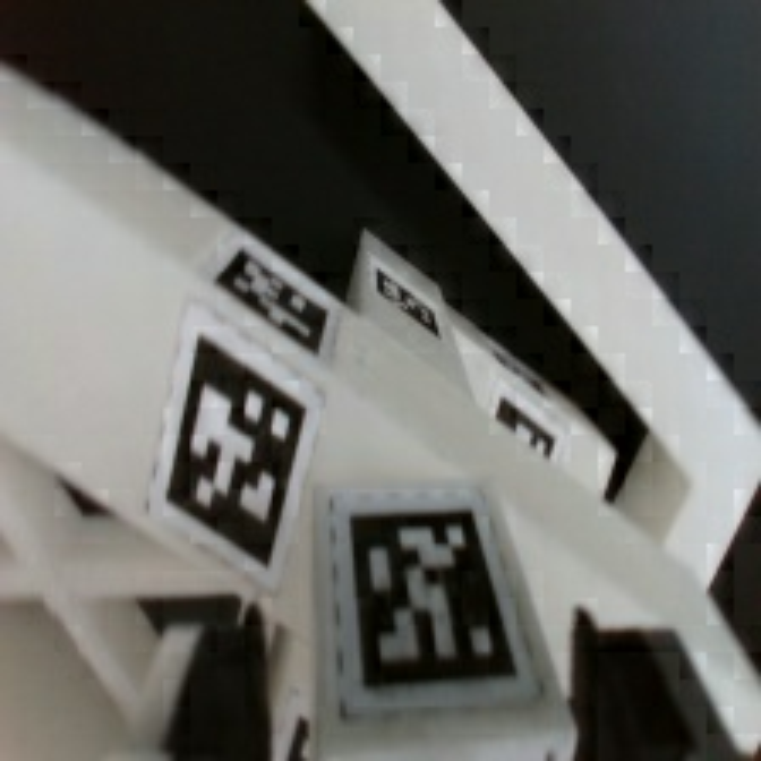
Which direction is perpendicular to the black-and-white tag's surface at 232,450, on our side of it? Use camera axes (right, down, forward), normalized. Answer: (0.01, 0.31, -0.95)
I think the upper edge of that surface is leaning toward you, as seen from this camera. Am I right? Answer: Yes.
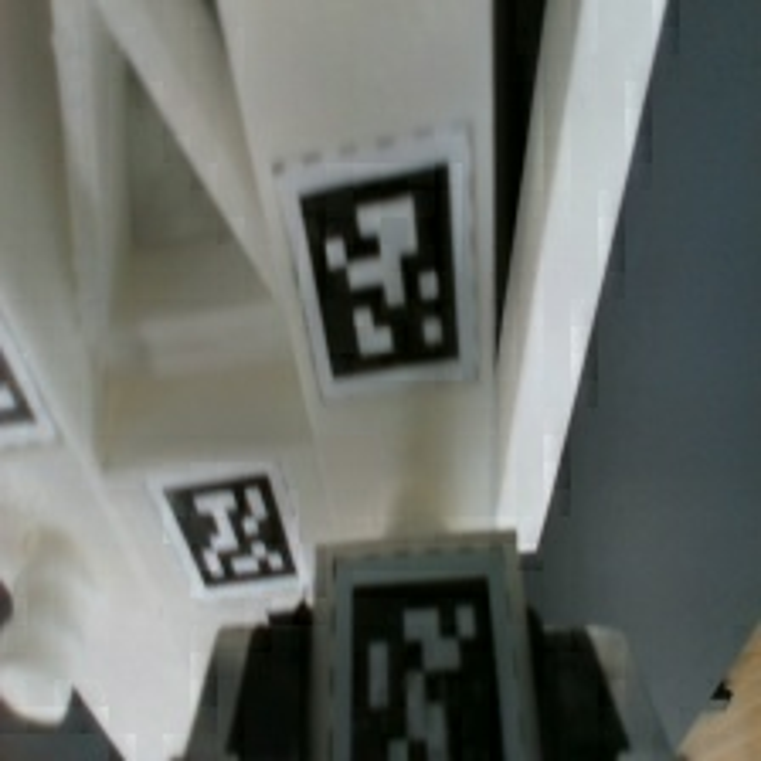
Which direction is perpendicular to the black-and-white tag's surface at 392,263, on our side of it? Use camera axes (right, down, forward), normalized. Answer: (-0.03, 0.73, -0.68)
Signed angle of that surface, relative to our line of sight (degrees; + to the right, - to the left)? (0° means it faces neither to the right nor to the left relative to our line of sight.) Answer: -1
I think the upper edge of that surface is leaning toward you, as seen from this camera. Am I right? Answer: Yes.
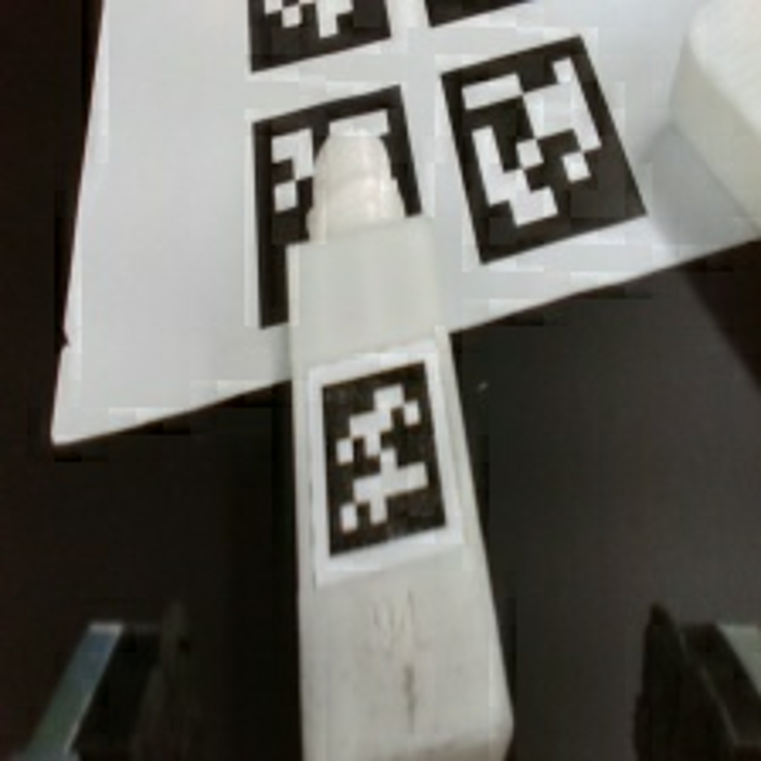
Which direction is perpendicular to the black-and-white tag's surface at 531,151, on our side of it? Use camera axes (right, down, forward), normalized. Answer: (-0.05, -0.58, -0.81)
